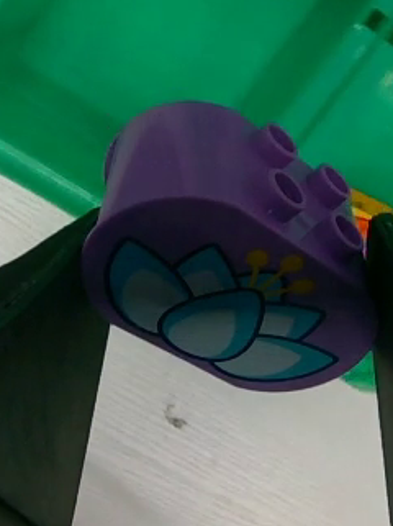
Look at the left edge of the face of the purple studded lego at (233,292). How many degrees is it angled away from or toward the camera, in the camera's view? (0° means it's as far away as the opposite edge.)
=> 0 deg
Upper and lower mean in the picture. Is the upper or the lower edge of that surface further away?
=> lower
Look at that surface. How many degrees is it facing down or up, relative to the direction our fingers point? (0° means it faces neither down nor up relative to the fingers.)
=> 18 deg up
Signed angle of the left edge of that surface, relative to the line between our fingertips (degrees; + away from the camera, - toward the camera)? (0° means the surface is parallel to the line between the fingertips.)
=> -2
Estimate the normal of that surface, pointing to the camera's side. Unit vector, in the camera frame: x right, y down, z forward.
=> [-0.05, 0.68, -0.73]
